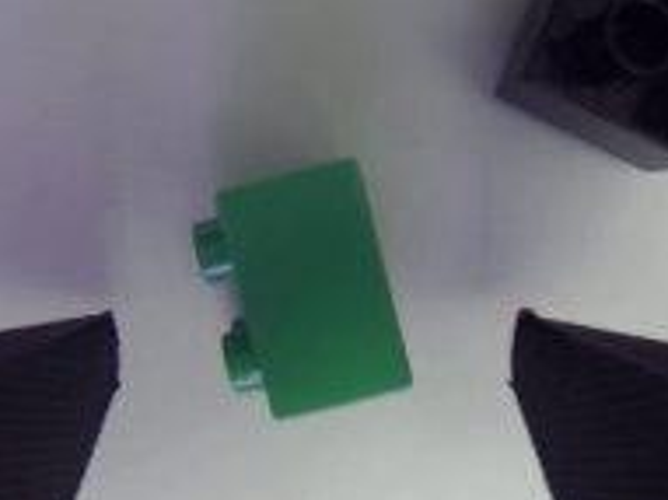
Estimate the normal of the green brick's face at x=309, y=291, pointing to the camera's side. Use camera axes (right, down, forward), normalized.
x=0.05, y=0.05, z=-1.00
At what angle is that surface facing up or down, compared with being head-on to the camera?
6 degrees down.
